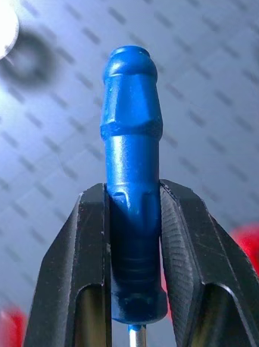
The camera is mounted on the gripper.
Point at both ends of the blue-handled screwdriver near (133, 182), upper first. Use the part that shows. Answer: (128, 45) and (137, 324)
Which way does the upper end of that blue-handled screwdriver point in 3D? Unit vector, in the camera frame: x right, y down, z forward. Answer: x=-0.03, y=-0.99, z=0.14
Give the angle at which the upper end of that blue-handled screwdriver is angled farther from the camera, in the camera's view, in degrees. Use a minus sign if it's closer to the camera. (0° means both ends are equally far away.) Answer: 7
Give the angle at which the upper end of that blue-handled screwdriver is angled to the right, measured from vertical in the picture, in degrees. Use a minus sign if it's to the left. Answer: -2
